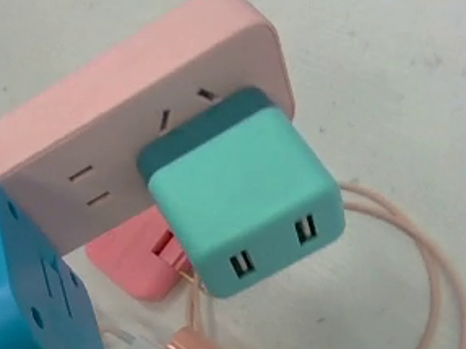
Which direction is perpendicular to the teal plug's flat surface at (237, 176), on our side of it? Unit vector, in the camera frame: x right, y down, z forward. [-0.25, -0.58, -0.78]
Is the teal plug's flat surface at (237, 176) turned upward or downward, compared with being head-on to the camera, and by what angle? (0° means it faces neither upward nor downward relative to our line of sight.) 37 degrees upward
